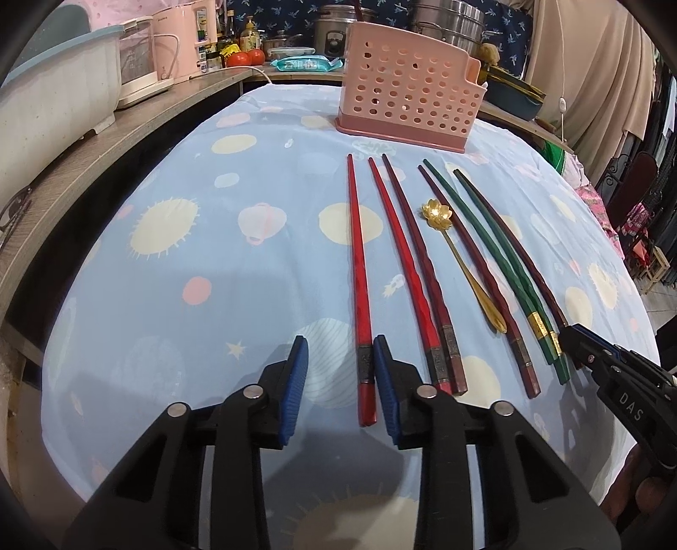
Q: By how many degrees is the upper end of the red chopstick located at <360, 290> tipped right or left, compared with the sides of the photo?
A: Left by 4 degrees.
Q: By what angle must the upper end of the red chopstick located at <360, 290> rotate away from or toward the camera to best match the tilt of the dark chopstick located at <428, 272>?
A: Turn it toward the camera by 1 degree.
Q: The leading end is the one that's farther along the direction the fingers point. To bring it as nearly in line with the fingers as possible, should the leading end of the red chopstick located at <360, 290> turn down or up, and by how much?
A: Turn it down by 37 degrees.
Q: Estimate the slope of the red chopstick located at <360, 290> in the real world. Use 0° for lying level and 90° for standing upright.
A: 1 degree.
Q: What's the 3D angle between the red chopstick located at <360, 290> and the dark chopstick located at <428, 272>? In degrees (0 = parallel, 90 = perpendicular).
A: 3 degrees.
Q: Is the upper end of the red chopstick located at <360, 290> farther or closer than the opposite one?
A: Farther.
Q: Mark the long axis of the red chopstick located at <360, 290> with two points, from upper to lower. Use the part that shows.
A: <349, 154> and <368, 426>
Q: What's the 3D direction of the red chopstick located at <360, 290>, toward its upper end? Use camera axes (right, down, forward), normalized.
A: x=-0.01, y=-0.80, z=0.61
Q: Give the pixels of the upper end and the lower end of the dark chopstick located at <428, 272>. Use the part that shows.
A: <383, 154> and <461, 394>
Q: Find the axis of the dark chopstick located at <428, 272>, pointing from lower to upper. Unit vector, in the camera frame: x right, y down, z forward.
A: x=-0.06, y=-0.80, z=0.60
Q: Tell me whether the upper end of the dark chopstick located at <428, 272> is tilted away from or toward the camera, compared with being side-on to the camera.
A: Away from the camera.
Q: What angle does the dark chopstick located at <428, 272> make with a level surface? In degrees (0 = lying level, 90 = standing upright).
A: 1 degree.
